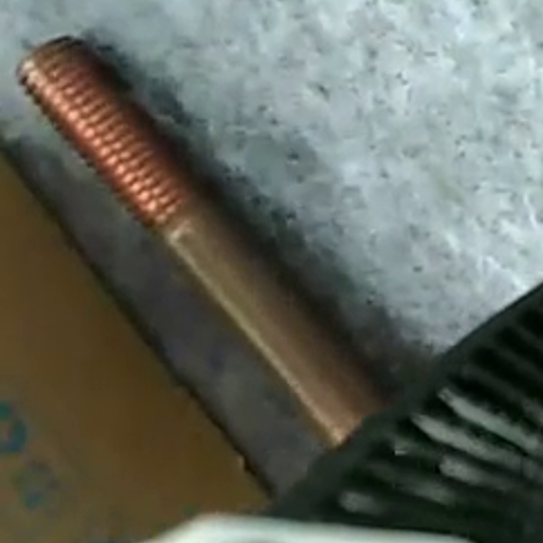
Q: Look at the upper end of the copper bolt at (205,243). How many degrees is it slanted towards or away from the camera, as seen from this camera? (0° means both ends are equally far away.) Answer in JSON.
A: {"direction": "away", "degrees": 5}
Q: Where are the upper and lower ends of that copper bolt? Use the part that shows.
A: (37,48) and (361,422)
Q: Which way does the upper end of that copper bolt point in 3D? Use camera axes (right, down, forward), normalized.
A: [-0.63, -0.78, 0.02]
